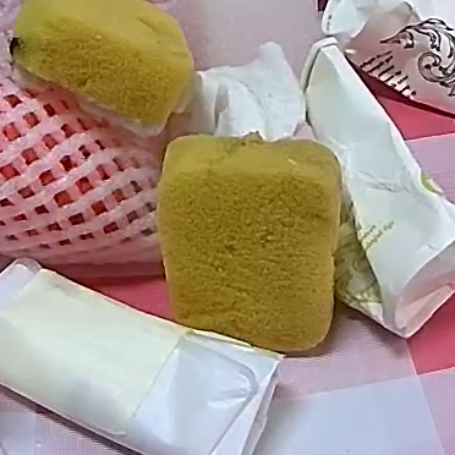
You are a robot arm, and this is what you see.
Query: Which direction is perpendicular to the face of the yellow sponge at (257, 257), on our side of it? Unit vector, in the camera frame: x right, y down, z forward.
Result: (-0.13, 0.54, -0.83)
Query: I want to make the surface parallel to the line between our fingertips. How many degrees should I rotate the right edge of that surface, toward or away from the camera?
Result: turn it 9 degrees away from the camera
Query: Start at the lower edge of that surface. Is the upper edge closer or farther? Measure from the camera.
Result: closer
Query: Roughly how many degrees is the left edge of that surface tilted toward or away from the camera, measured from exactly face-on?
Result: 7 degrees away from the camera
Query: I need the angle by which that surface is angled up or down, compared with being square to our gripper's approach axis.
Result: 6 degrees up
